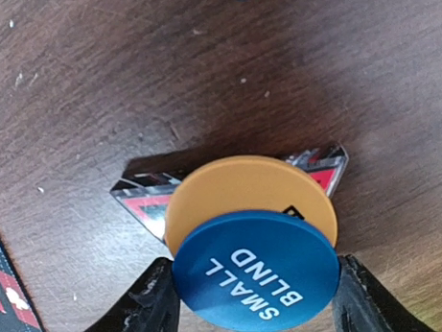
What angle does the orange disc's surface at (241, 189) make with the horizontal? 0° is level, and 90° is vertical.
11 deg

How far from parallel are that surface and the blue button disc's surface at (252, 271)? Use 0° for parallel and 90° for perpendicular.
8 deg

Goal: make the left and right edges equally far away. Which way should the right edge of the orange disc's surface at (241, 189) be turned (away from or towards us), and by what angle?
turn it 5 deg away from us

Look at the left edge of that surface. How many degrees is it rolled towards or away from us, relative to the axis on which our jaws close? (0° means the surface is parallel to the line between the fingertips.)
3 deg away from us

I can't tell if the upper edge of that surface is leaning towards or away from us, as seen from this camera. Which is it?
towards us

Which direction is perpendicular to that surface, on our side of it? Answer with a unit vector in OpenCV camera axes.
[-0.15, 0.24, -0.96]

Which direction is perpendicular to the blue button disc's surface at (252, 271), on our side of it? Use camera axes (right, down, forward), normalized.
[-0.11, 0.37, -0.92]

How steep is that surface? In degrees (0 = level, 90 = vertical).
3 deg

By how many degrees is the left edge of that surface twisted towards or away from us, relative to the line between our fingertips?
1 deg away from us

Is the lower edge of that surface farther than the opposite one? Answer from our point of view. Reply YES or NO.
YES

